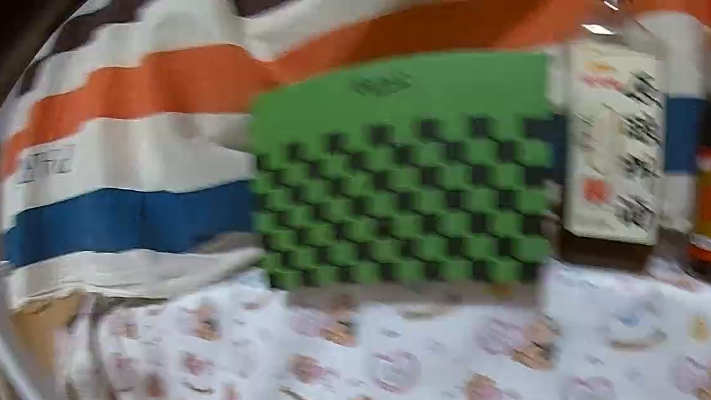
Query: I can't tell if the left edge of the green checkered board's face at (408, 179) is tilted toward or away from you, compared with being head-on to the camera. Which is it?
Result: away from me
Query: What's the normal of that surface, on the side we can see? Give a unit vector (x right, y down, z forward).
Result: (-0.39, 0.07, -0.92)
